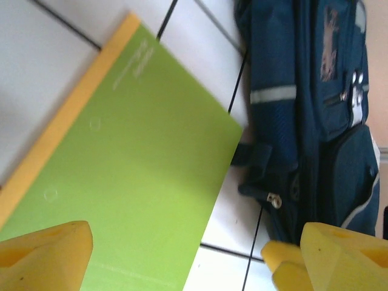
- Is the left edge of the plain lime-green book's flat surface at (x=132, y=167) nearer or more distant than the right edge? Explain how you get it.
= Normal (right, down, forward): (0.68, 0.00, -0.74)
Result: Nearer.
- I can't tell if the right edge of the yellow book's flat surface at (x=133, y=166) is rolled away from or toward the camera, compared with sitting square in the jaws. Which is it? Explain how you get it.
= Normal (right, down, forward): (0.68, 0.00, -0.74)
Line between the fingertips: (1.00, 0.00, 0.00)
Result: Away from the camera.
